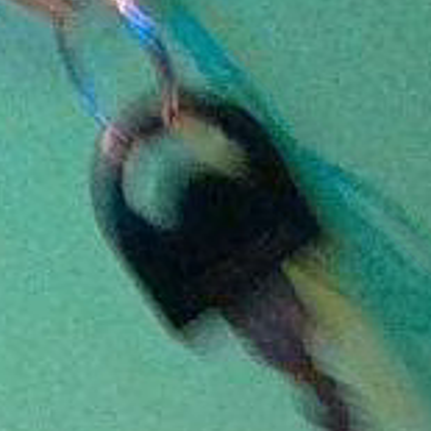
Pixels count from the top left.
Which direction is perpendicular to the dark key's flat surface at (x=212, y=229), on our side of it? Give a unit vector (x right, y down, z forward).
x=-0.36, y=0.28, z=-0.89

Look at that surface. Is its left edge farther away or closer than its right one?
farther away

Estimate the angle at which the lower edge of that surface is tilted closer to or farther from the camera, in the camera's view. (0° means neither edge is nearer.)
18 degrees farther

